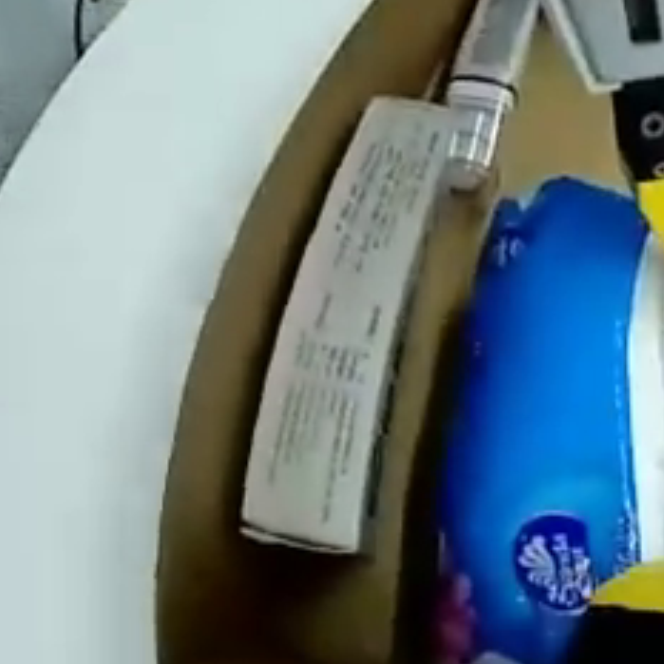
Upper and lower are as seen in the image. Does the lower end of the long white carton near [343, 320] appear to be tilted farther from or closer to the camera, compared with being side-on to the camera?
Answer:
Closer
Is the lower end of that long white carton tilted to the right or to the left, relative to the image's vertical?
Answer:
Left
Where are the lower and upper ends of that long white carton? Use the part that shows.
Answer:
[306, 552] and [419, 97]
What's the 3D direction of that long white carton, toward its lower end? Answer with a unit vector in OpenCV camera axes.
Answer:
[-0.26, 0.91, -0.33]
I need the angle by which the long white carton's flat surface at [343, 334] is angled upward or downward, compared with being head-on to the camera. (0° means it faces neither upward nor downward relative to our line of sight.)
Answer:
21 degrees up
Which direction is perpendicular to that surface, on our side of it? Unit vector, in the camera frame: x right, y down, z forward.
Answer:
[-0.11, -0.36, -0.93]
